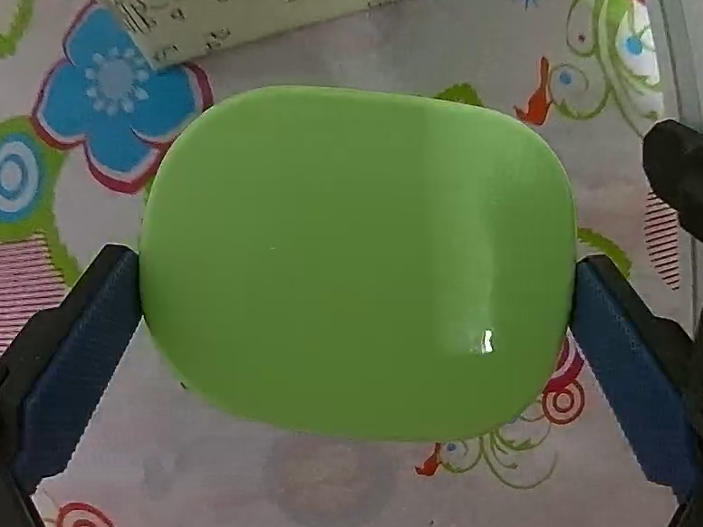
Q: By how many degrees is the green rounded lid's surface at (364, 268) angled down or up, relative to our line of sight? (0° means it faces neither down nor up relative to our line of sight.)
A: 5° down
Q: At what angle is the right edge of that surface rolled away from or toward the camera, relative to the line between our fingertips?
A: 1° toward
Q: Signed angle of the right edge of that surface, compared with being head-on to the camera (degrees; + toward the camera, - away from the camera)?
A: -1
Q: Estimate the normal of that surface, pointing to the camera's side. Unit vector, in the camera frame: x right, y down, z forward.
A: [-0.01, 0.08, -1.00]
